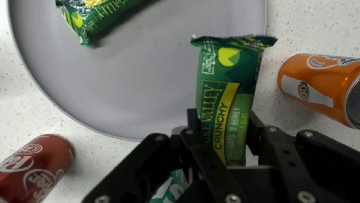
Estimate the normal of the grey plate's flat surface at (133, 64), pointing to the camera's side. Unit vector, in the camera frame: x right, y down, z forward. (0.05, 0.26, -0.96)
